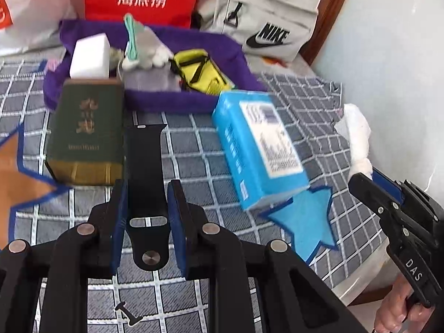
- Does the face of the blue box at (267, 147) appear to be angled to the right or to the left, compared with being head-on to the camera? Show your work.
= Normal (right, down, forward): (0.38, -0.44, -0.81)
Result: to the right
